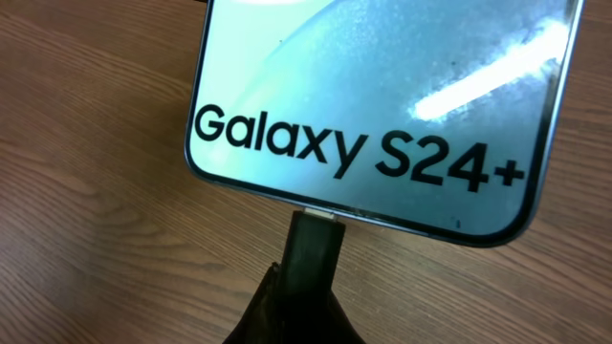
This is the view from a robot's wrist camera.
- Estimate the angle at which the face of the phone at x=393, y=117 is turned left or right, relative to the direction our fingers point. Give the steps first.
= Normal (right, down, forward): (-0.17, 0.00, -0.98)
Fingers: (0.00, -0.42, 0.91)
Result: left by 11 degrees
